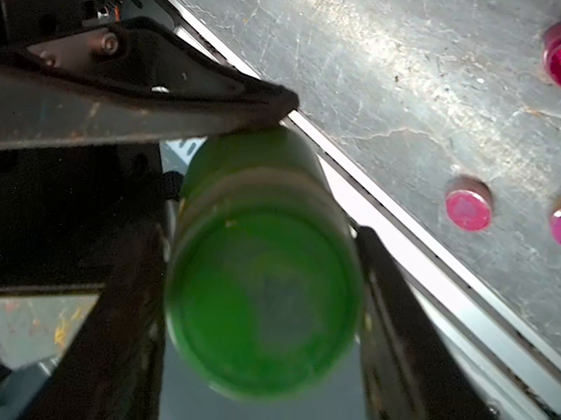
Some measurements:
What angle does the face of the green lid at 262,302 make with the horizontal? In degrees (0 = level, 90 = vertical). 28°.
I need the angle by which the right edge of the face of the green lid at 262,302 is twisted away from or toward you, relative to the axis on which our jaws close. 0°.
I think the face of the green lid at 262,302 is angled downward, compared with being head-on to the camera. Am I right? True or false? True.
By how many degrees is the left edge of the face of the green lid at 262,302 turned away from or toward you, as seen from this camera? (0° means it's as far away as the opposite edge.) 0°.
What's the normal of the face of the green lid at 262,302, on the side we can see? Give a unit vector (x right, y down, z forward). [0.04, 0.42, -0.91]
